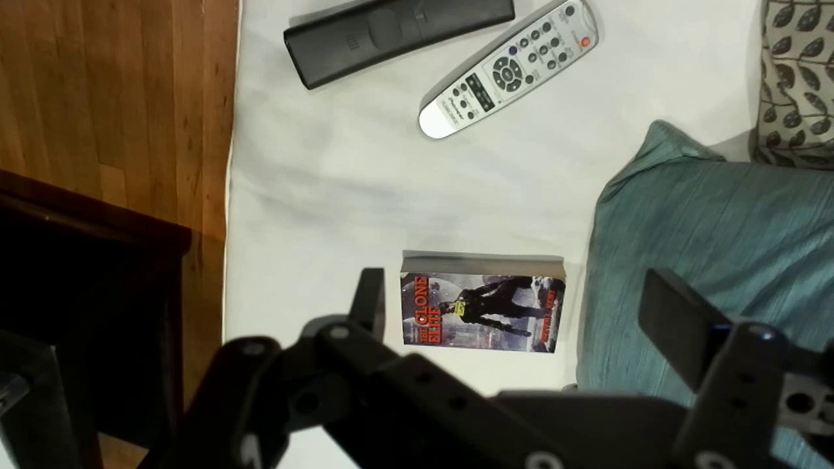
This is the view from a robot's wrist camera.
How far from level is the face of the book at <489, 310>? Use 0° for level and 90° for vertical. 4 degrees
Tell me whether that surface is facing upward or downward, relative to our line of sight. down
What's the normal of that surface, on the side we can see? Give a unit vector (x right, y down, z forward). x=-0.08, y=0.45, z=-0.89
